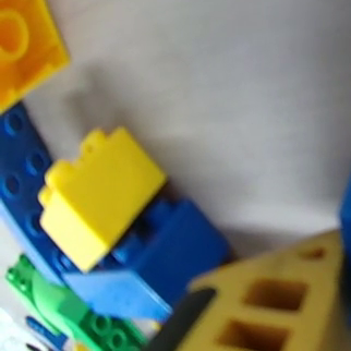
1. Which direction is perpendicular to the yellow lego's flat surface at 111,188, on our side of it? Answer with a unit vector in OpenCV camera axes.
x=0.45, y=-0.36, z=-0.82
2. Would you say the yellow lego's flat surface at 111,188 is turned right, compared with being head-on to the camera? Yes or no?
Yes.
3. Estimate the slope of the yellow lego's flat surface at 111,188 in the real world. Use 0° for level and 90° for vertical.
89°.
